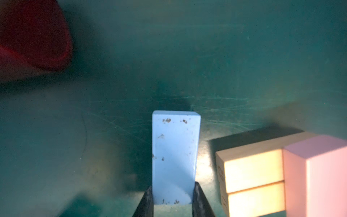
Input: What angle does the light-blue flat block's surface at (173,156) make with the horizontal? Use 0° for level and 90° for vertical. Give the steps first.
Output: Normal (right, down, forward): [0.05, 0.15, -0.99]
Up: [0.09, 0.15, -0.98]
Result: 2°.
